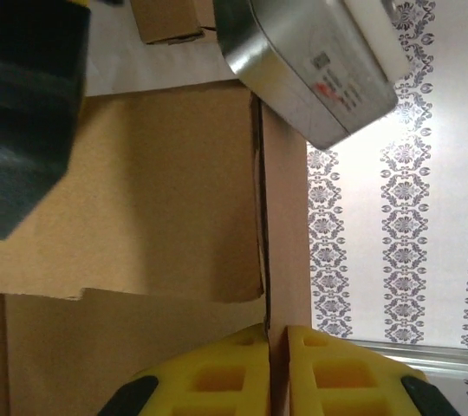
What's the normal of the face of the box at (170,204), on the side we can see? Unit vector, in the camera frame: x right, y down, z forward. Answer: [-0.37, 0.16, -0.92]
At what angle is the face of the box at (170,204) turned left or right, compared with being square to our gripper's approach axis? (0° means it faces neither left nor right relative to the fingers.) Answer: left by 15°
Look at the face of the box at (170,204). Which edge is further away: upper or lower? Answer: the lower edge
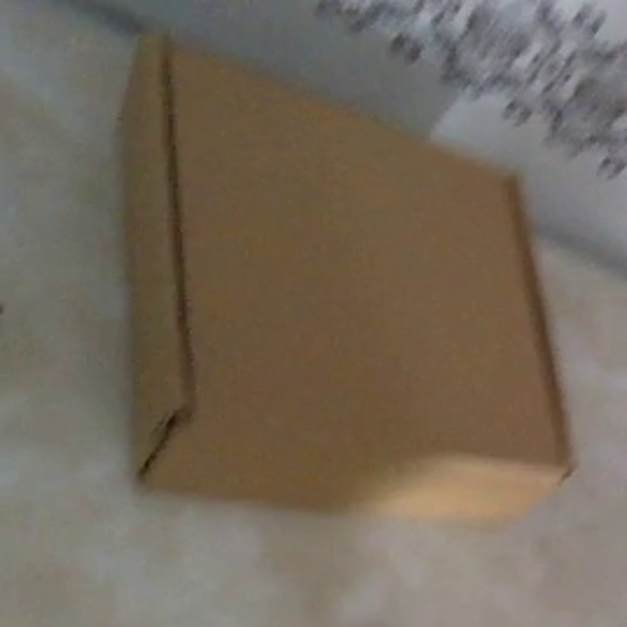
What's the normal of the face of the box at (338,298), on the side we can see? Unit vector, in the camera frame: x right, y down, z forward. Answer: [0.39, -0.53, -0.75]
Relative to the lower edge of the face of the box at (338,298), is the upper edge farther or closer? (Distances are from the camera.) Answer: farther
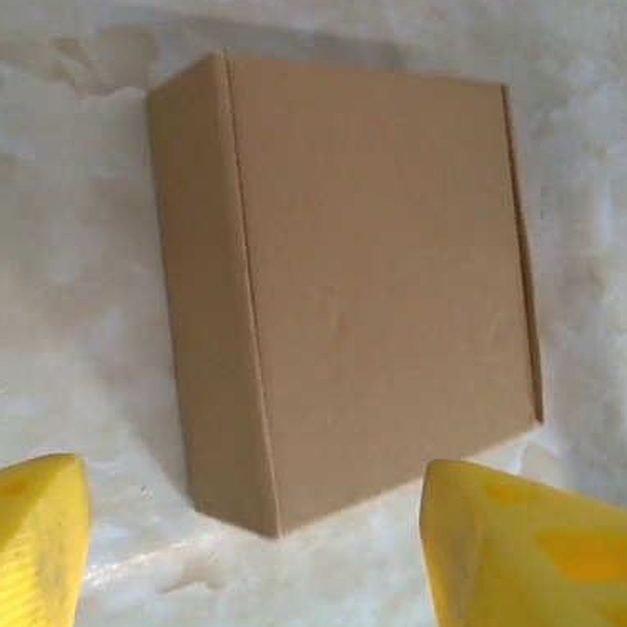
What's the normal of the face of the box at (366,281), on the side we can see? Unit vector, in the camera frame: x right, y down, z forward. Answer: [0.63, 0.00, -0.77]
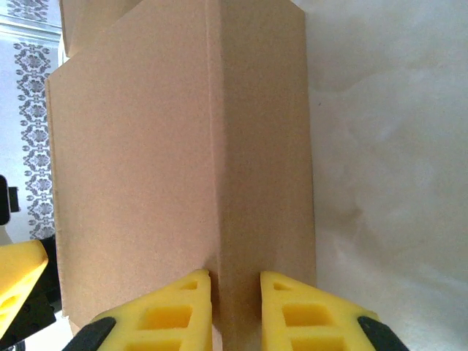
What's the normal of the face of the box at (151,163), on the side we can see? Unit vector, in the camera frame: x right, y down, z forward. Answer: [-0.67, 0.07, -0.74]
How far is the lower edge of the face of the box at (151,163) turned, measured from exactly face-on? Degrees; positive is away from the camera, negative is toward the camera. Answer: 5
